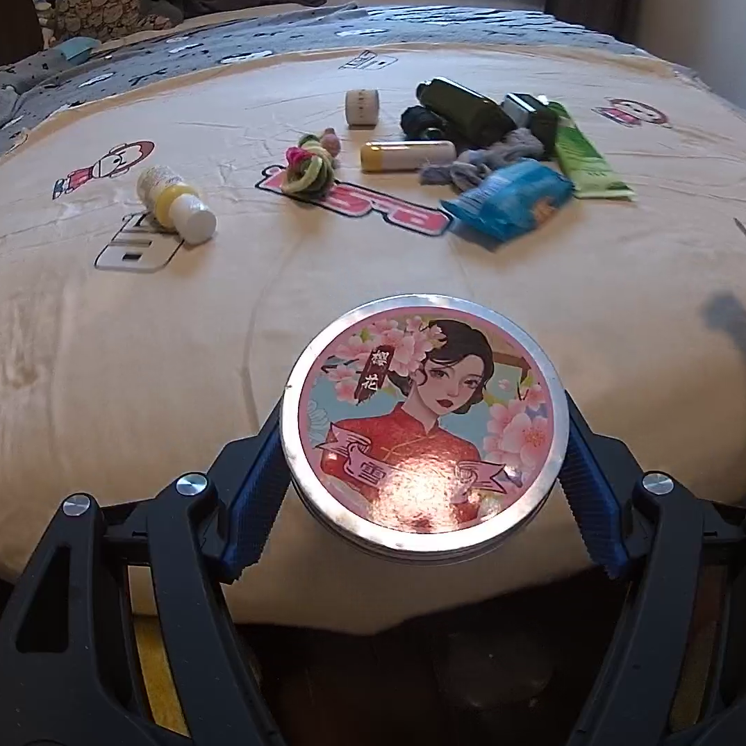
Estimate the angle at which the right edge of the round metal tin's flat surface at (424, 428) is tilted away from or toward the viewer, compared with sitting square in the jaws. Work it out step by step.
Normal (right, down, forward): (-0.06, -0.47, -0.88)
Line between the fingertips: (0.99, 0.02, -0.11)
Result: Away by 2 deg
